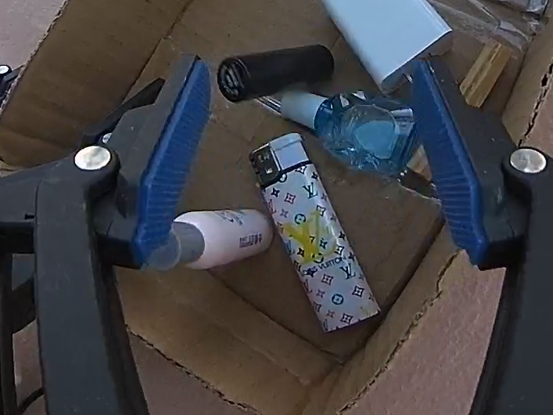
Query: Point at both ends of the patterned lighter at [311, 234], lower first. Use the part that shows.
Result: [354, 325] and [270, 140]
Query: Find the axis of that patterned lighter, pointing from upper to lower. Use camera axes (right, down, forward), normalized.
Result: x=0.37, y=0.93, z=-0.09
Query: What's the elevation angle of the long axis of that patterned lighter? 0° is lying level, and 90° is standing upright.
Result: 0 degrees
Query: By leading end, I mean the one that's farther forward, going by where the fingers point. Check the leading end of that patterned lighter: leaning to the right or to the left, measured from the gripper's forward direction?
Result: left
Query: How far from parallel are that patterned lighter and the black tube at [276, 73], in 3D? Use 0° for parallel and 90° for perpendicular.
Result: 80 degrees
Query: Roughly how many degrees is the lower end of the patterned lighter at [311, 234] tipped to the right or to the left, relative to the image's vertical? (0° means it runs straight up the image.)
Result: 25 degrees right
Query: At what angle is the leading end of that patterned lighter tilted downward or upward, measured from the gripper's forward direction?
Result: 39 degrees up
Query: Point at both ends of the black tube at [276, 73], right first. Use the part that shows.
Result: [334, 59] and [217, 85]
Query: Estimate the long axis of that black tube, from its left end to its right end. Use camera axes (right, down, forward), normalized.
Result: x=0.61, y=-0.36, z=0.71
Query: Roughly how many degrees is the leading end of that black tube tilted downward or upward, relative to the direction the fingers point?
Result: 20 degrees down
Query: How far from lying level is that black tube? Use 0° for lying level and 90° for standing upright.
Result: 60 degrees
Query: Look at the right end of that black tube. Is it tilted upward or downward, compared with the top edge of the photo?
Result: up
